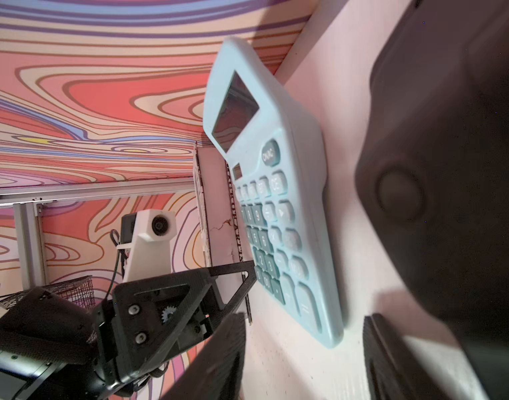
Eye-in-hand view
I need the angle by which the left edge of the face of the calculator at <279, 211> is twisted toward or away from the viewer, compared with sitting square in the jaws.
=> 54° away.
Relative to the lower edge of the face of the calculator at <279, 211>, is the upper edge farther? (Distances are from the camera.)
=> No.
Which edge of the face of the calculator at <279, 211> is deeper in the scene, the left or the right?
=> Left.
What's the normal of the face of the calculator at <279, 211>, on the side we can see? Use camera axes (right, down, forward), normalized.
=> (-0.91, 0.27, -0.31)
